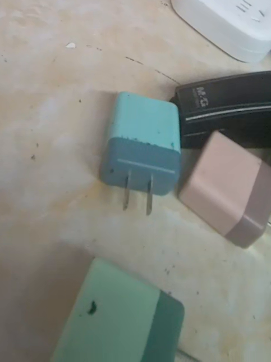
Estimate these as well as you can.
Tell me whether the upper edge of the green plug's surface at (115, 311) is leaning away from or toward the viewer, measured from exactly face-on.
Away
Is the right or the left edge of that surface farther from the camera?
Right
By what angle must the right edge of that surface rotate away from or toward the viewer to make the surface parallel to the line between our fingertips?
Turn it toward the viewer by 11°
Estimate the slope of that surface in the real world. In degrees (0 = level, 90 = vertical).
5°
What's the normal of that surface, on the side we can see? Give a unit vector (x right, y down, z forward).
[0.17, -0.44, -0.88]
